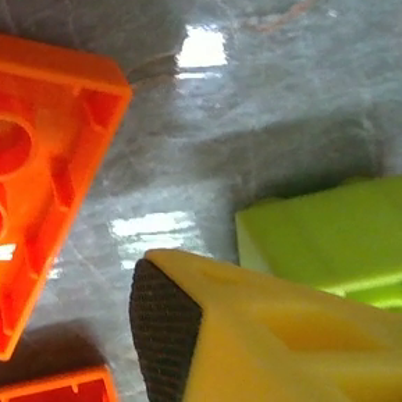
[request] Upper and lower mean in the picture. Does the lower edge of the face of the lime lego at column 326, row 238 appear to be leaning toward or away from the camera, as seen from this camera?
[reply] toward
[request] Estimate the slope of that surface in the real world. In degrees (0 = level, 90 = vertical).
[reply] 84°
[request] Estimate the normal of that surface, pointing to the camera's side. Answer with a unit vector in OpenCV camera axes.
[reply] x=-0.15, y=-0.74, z=-0.65
